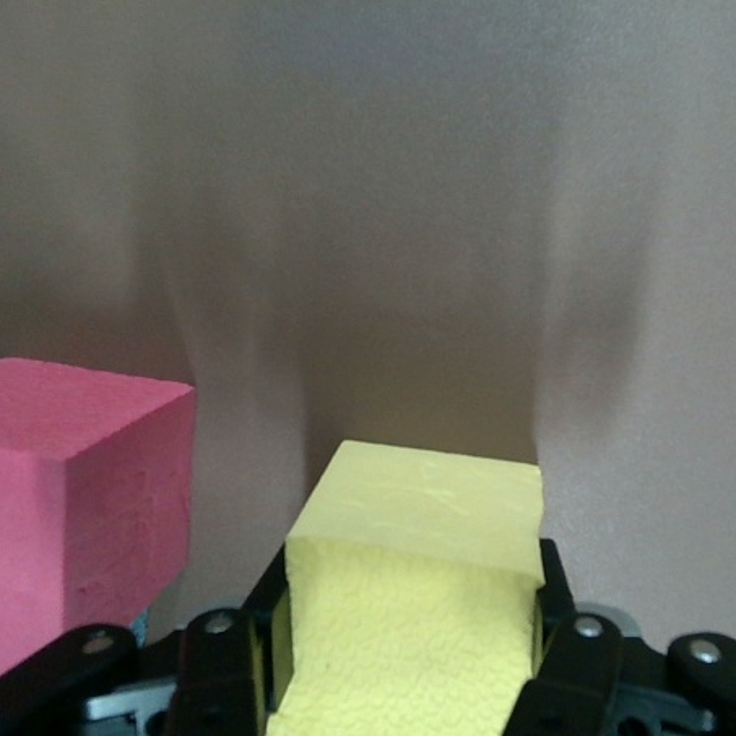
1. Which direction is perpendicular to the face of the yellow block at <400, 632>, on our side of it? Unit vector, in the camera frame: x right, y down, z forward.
[-0.19, 0.15, -0.97]
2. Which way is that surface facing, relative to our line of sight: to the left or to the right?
left
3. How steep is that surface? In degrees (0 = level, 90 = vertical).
3°
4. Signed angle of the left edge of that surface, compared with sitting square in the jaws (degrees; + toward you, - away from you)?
-3
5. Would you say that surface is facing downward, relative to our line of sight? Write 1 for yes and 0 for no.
1
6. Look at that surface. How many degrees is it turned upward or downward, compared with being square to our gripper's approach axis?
2° down
